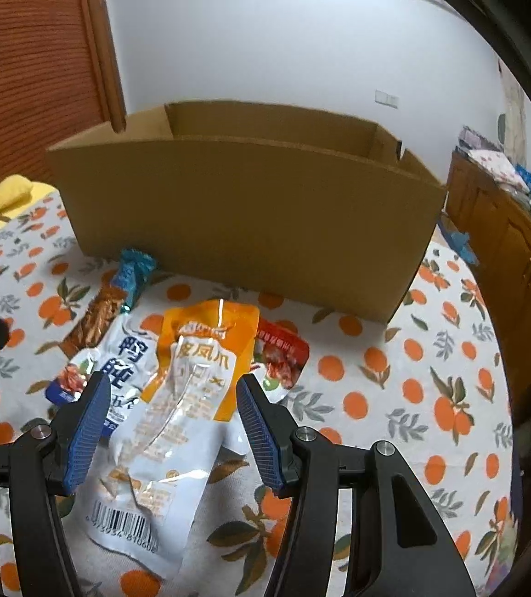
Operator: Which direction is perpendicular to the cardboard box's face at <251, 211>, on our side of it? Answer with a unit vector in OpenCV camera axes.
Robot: x=-0.22, y=0.71, z=-0.67
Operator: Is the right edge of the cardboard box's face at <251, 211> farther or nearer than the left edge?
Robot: nearer
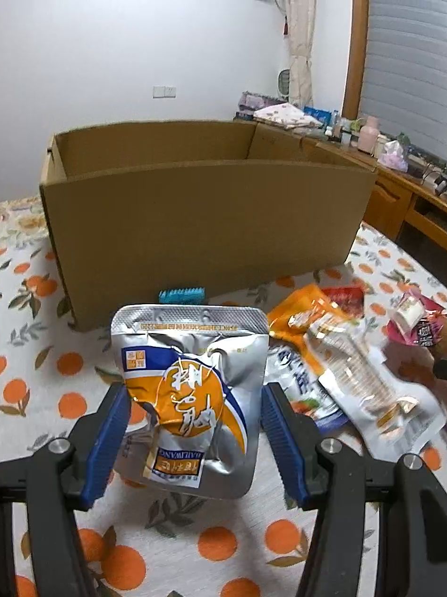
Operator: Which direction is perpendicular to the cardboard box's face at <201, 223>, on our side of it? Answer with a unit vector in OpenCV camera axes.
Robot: x=0.47, y=0.65, z=-0.60
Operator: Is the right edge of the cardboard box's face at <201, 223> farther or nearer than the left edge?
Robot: farther
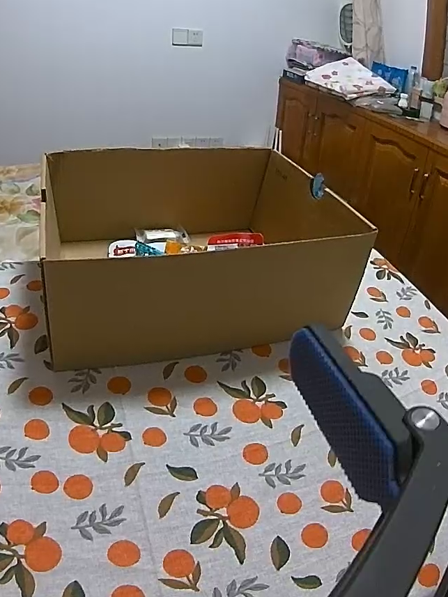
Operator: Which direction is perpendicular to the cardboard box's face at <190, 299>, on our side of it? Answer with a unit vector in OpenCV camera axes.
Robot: x=0.35, y=0.65, z=-0.68
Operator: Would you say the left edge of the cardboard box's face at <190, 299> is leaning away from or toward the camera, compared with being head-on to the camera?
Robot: toward the camera
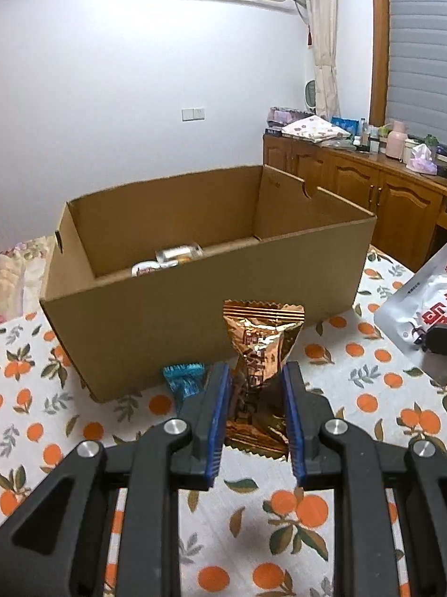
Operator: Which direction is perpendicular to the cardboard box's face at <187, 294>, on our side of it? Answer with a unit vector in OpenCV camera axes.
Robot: x=0.41, y=0.59, z=-0.70
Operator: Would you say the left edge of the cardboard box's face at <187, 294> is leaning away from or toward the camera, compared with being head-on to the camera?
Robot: toward the camera
